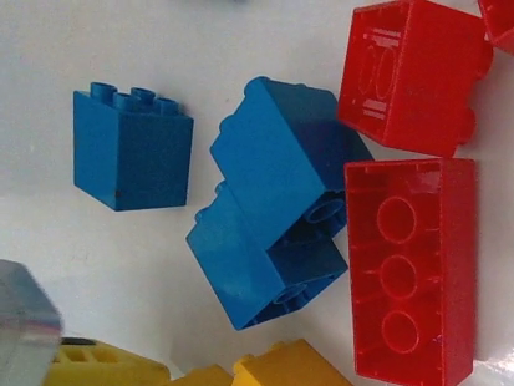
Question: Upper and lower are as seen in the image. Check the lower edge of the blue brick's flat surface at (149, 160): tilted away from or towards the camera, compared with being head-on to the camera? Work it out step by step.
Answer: Normal (right, down, forward): (0.64, 0.30, -0.71)
Result: away

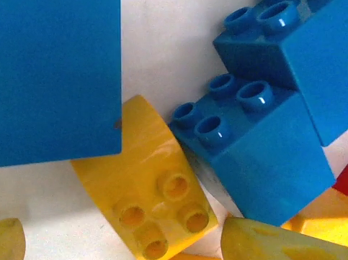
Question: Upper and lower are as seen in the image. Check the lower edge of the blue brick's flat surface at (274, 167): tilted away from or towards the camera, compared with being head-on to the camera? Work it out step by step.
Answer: Normal (right, down, forward): (0.41, 0.31, -0.86)
Result: away

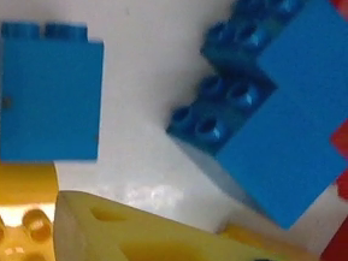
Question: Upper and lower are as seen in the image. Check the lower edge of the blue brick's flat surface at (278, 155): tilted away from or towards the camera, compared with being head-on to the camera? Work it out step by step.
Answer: Normal (right, down, forward): (0.49, 0.24, -0.84)
Result: away

